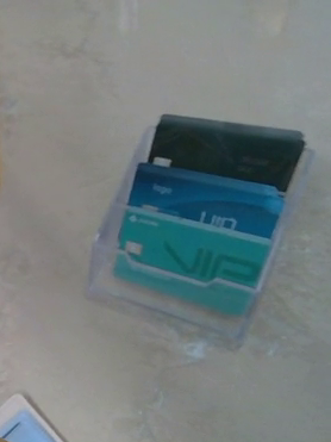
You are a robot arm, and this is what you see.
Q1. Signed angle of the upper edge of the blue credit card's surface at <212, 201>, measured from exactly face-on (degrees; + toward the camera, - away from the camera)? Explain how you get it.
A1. Normal (right, down, forward): (-0.20, 0.10, -0.97)
Result: 4

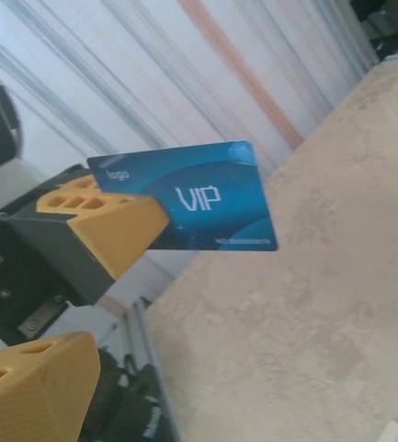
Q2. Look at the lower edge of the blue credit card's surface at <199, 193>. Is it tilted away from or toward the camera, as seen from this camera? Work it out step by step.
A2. Normal (right, down, forward): (-0.47, 0.51, -0.72)
Result: Away from the camera

